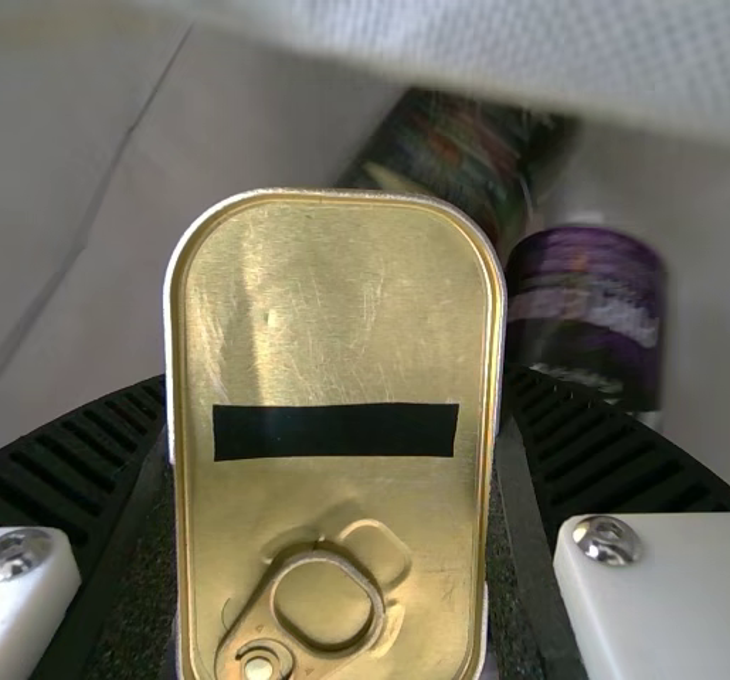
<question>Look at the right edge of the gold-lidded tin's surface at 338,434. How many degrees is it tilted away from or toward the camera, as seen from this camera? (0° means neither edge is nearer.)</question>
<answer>1° away</answer>
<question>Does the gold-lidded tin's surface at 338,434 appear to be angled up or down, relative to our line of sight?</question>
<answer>Down</answer>
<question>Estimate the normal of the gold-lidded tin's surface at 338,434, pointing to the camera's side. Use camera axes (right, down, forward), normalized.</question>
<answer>[0.07, 0.08, -0.99]</answer>
